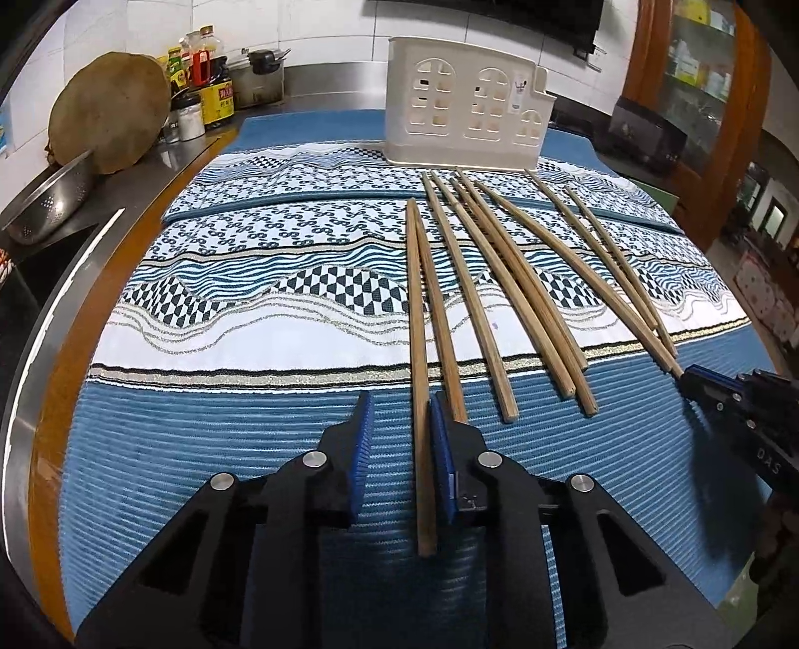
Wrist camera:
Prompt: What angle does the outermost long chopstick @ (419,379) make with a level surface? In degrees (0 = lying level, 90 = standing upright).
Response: 0°

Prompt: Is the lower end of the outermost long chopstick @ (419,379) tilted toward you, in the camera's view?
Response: yes

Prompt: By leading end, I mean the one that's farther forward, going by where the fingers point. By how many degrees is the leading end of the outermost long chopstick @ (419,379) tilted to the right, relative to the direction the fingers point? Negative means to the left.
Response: -1

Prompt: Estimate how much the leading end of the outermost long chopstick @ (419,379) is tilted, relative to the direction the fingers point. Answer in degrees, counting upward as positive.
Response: 36

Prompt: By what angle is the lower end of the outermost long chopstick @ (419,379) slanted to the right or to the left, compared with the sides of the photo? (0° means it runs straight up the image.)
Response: right by 3°

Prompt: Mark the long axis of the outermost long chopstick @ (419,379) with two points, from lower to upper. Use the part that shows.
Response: (426,556) and (409,199)

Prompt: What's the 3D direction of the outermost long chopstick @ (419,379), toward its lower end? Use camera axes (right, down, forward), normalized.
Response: [0.01, 0.78, -0.63]

